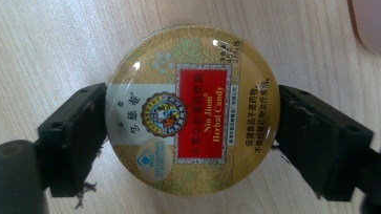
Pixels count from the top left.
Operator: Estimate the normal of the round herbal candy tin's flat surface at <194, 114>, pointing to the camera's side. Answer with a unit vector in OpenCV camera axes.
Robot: [0.10, 0.25, -0.96]
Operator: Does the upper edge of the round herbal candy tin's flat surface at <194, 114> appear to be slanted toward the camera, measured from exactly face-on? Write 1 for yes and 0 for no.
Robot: 1
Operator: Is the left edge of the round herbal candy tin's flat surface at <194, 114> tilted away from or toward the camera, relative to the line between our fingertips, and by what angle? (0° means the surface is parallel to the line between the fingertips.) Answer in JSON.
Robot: {"direction": "away", "degrees": 1}
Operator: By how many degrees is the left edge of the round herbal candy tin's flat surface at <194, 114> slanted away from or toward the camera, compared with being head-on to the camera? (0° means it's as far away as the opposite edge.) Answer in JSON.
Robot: {"direction": "toward", "degrees": 7}
